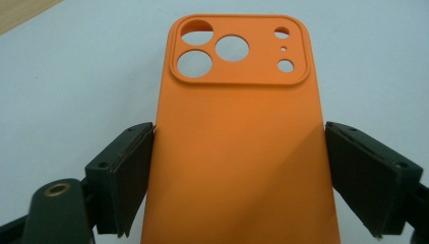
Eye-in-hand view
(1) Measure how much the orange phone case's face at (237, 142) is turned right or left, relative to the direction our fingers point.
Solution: 1 deg left
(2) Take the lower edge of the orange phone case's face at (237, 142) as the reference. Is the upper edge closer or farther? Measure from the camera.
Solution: Farther
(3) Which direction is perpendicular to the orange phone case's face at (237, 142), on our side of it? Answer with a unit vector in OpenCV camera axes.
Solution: x=-0.01, y=-0.36, z=-0.93
